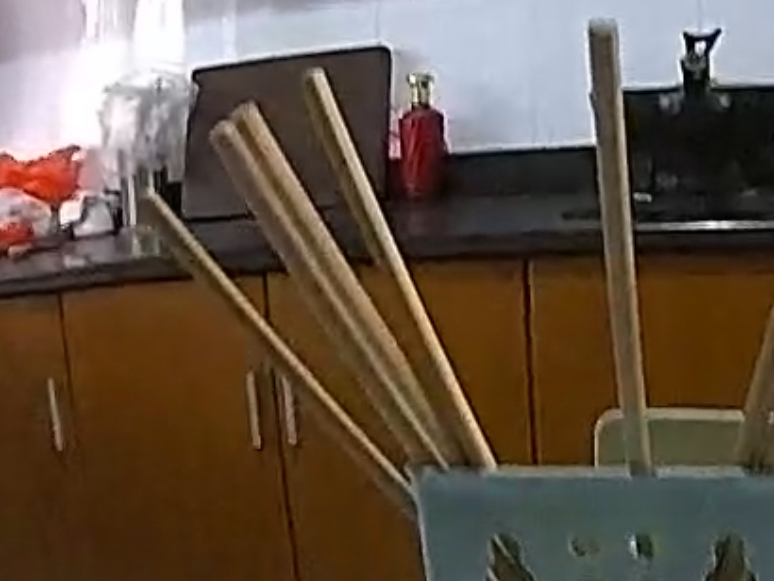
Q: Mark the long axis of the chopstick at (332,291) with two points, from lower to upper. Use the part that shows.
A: (438,467) and (233,113)
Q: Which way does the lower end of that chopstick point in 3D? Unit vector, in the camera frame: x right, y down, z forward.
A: (0.45, 0.78, 0.43)
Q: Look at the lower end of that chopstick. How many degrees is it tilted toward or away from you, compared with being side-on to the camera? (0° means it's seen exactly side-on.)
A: 25° away from me.
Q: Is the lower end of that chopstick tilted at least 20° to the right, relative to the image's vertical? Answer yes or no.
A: Yes.
